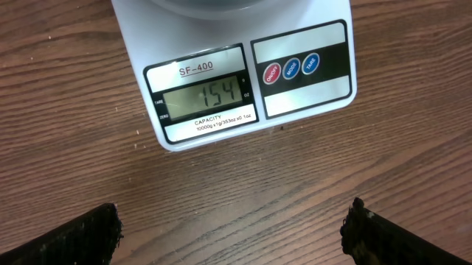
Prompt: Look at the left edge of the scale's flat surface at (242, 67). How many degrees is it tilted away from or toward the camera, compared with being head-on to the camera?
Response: toward by 8°

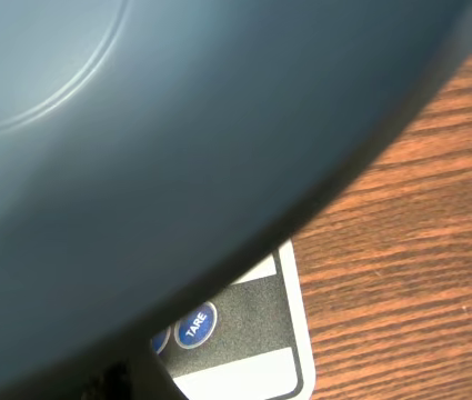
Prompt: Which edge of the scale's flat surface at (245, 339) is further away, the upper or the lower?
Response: lower

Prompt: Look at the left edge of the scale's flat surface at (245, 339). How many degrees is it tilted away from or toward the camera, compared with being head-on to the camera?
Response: toward by 24°

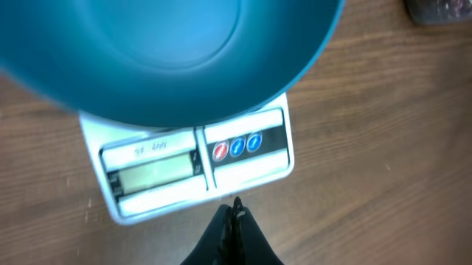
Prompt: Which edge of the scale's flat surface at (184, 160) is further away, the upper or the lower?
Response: lower

